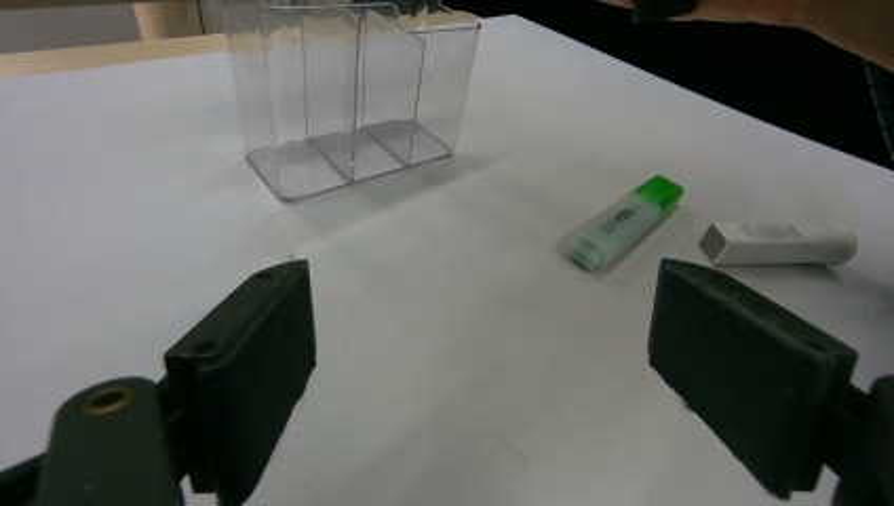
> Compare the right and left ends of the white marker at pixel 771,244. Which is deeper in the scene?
Right
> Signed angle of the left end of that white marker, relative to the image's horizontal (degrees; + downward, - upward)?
0
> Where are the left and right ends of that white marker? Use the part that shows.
699,244 and 856,245
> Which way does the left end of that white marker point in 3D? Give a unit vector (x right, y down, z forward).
x=-0.99, y=0.00, z=-0.15
